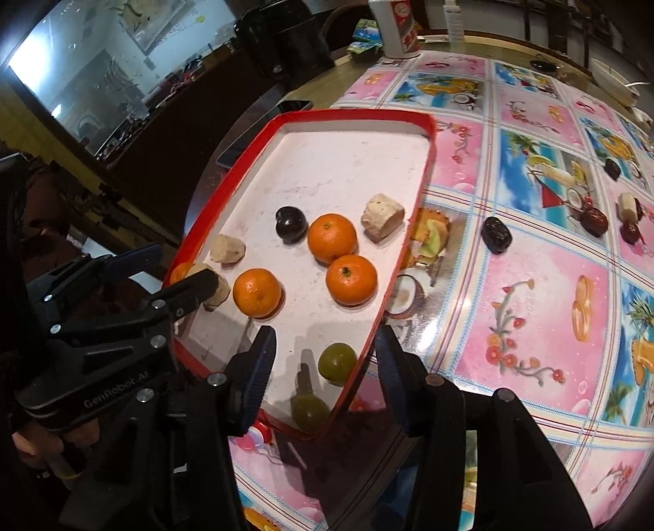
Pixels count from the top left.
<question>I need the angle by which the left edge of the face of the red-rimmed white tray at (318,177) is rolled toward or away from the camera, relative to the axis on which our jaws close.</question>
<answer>away by 19 deg</answer>
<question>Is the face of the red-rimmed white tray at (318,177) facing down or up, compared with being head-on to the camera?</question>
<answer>up</answer>
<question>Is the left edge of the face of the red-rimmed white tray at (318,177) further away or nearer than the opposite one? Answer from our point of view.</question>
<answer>further away</answer>
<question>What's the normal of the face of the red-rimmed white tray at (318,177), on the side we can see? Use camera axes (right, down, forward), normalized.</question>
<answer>[-0.31, -0.43, -0.85]</answer>
